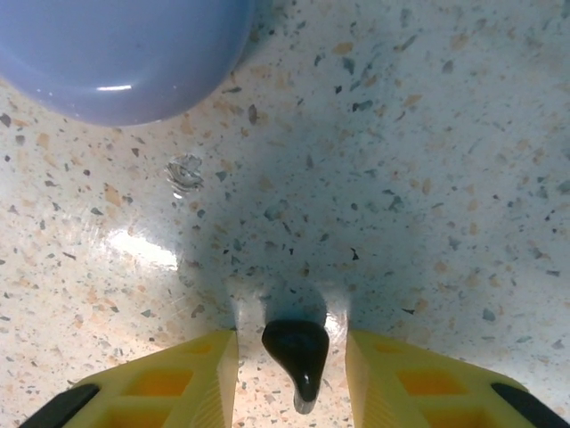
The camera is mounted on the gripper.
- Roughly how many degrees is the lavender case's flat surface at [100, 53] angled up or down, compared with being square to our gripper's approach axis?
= 1 deg down
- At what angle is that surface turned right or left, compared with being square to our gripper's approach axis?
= 1 deg left
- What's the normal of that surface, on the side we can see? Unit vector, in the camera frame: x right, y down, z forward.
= (-0.03, 0.45, -0.89)
